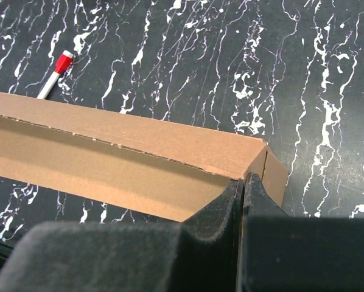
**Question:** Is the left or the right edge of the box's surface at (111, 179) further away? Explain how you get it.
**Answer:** Normal (right, down, forward): x=-0.42, y=-0.17, z=-0.89
Result: The left edge.

